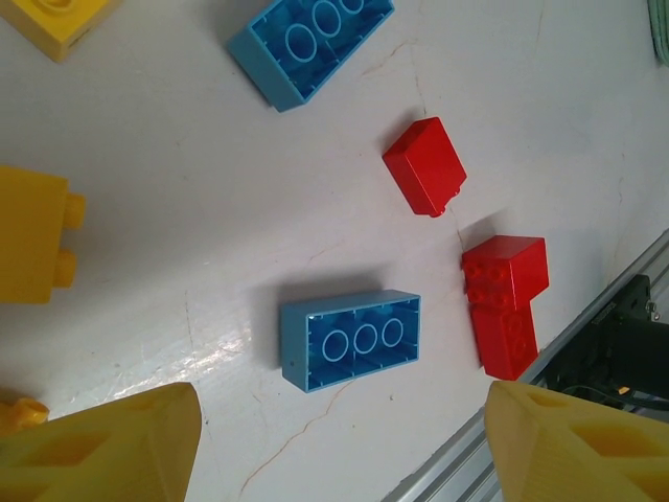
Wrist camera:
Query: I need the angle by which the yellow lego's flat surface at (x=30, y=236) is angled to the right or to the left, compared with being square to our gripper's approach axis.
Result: 39° right
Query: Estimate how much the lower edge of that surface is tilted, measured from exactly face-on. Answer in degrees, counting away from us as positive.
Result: 4
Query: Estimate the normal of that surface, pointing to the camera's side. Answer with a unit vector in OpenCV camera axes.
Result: [0.60, 0.09, -0.79]
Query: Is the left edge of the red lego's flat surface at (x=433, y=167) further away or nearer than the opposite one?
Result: nearer
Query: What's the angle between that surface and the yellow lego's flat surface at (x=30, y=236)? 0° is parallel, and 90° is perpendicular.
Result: 1°
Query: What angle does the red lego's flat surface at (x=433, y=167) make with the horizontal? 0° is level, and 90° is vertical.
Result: 0°
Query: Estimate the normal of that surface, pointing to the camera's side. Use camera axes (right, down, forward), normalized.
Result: [0.59, 0.08, -0.80]
